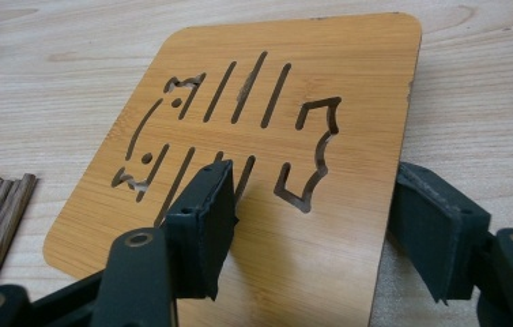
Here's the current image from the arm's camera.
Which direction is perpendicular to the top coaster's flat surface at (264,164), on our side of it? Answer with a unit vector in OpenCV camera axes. (-0.36, -0.44, -0.82)
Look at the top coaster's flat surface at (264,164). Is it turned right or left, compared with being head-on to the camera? left
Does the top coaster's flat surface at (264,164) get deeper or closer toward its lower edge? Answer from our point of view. closer
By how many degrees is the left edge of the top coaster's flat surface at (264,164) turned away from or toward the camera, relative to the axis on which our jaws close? away by 16°
